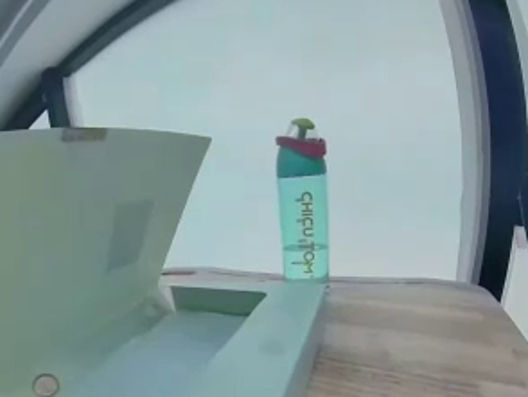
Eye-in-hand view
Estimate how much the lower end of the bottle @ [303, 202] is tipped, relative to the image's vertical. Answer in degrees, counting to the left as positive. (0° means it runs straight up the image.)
-2
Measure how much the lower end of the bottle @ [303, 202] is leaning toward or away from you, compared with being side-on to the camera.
2 degrees away.
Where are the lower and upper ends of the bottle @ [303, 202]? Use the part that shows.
[304, 280] and [298, 119]
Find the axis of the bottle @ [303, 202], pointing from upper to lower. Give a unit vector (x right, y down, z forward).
[0.07, 1.00, 0.00]
